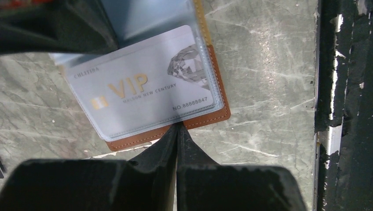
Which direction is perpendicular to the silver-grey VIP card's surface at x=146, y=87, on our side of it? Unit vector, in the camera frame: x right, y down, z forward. [0.00, 0.41, -0.91]
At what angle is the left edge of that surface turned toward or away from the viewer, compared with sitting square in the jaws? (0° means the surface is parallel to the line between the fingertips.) 0°.
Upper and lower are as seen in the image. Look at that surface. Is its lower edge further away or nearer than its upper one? Further away.
